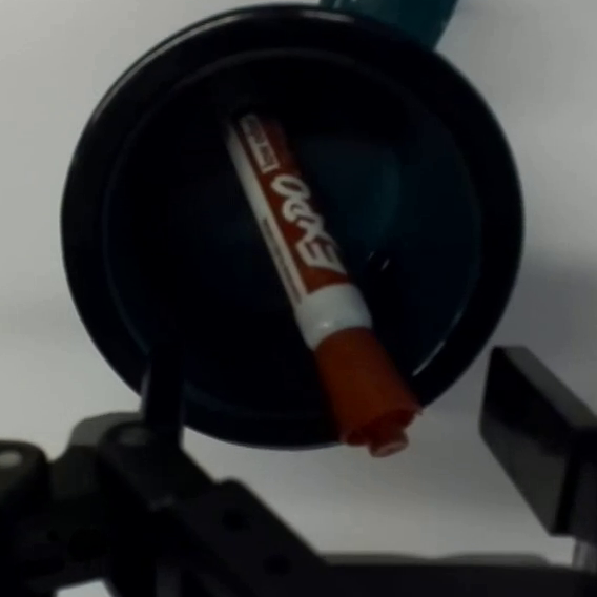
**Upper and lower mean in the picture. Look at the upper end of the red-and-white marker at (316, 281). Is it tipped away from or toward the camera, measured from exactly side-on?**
Away from the camera.

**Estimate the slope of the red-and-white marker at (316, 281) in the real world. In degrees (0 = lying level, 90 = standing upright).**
46 deg.

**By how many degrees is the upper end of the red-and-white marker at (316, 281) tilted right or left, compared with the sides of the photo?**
24 deg left.

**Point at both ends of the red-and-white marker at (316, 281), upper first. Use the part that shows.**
(241, 112) and (392, 453)

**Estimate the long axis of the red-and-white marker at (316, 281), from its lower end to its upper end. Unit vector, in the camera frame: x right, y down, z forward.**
(-0.34, -0.81, 0.47)

